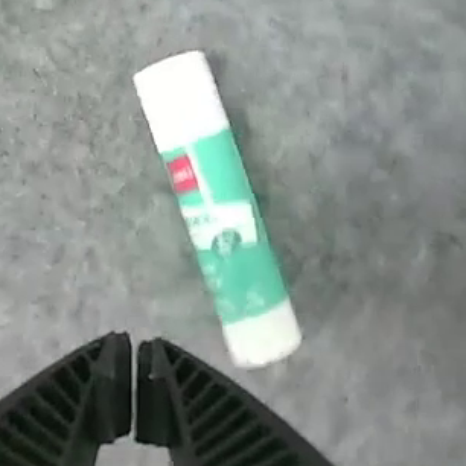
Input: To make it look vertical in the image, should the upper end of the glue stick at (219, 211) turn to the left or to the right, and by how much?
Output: Turn it 20 deg to the right
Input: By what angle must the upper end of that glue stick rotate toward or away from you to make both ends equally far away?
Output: Turn it 3 deg away from me
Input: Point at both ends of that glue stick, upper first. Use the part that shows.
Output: (163, 59) and (274, 361)
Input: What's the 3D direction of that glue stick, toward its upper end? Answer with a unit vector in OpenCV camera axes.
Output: [-0.34, -0.94, -0.09]
